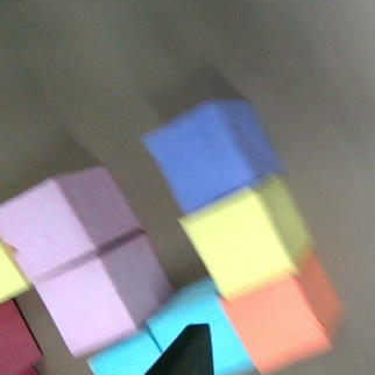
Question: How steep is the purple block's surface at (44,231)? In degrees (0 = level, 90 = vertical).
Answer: 1 deg

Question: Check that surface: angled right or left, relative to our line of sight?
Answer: left

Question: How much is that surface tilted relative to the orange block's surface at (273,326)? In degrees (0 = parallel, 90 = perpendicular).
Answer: 2 deg

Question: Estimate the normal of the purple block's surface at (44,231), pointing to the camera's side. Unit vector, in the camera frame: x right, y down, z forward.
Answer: x=-0.45, y=0.20, z=-0.87

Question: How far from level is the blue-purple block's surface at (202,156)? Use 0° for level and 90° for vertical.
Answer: 3 deg

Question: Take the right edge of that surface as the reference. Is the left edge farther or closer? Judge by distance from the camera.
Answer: farther

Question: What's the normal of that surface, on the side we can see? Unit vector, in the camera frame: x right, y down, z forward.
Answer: x=-0.48, y=0.17, z=-0.86

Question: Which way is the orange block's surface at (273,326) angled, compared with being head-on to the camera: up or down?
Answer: down

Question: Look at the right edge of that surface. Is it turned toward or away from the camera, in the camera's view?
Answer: toward

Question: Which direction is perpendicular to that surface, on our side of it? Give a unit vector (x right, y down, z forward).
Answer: x=-0.42, y=0.21, z=-0.88

